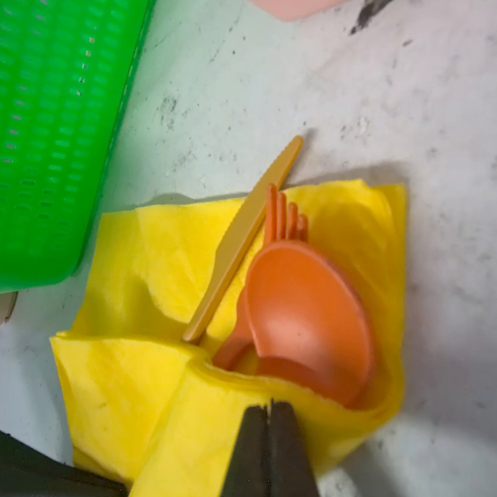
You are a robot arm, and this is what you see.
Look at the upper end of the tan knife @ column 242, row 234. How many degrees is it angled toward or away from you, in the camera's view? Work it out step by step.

Ends: upper column 294, row 132; lower column 188, row 342
Axis, lower to upper (right, down, forward): [0.45, -0.81, -0.37]
Result: 22 deg toward.

